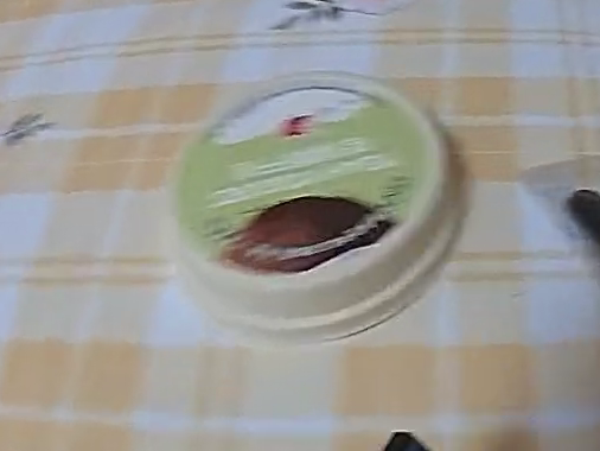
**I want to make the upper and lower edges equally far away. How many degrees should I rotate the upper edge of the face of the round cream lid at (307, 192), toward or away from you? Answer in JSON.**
{"turn": "toward", "degrees": 41}

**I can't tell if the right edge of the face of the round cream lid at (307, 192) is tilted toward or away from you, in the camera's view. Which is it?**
toward

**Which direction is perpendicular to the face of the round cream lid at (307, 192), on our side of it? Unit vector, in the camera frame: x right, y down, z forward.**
(-0.17, -0.61, -0.77)

